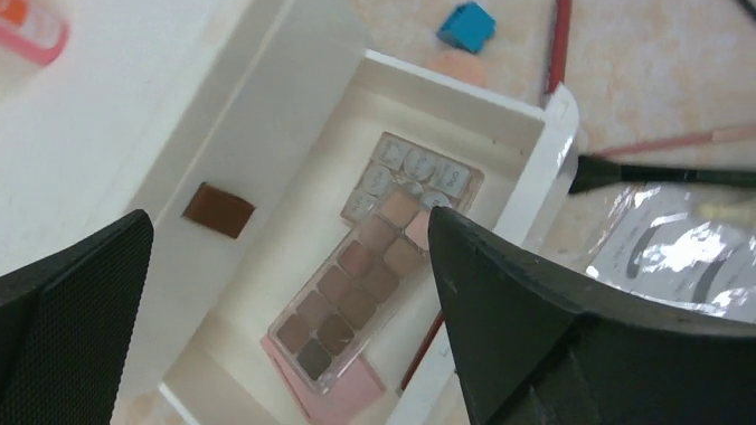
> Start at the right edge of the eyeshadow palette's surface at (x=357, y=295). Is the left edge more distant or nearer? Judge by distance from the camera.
more distant
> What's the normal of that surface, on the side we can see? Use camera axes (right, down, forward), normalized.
x=-0.32, y=-0.19, z=-0.93
